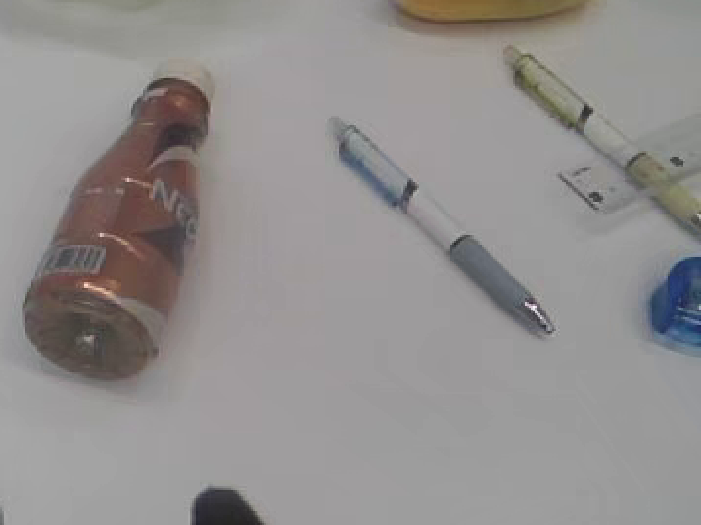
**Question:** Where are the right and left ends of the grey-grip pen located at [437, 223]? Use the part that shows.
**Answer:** [552, 333] and [329, 121]

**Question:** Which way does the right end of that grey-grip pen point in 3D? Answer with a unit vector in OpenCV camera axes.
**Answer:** [0.61, 0.67, -0.41]

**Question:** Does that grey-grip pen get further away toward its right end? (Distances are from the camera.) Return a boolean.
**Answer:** False

